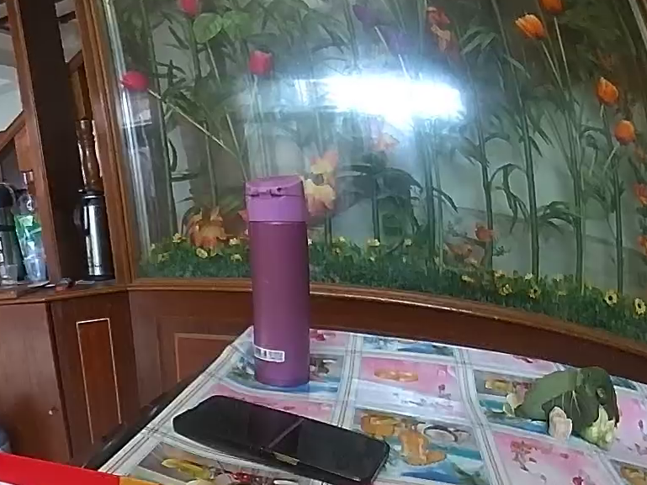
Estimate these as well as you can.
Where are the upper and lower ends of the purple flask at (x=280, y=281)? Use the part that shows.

(x=272, y=175) and (x=282, y=387)

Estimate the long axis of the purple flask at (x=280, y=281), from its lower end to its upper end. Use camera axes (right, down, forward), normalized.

(0.00, -1.00, -0.04)

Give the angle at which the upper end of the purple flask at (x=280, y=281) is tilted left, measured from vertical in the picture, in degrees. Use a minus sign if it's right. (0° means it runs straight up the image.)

3

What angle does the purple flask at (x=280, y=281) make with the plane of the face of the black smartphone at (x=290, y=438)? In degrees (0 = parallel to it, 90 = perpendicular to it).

86°

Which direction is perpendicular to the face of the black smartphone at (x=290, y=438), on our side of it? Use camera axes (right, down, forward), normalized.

(0.04, -1.00, -0.09)

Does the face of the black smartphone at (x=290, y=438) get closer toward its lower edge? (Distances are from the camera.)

Yes

